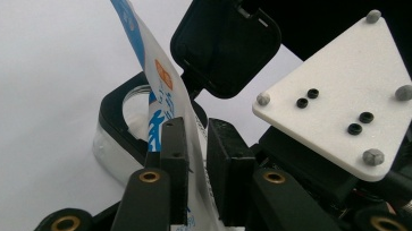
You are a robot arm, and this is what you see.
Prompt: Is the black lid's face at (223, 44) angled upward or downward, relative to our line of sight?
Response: Downward

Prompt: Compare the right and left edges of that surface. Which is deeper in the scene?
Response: The left edge

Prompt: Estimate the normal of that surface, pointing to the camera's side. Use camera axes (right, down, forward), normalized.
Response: [-0.38, 0.43, -0.82]

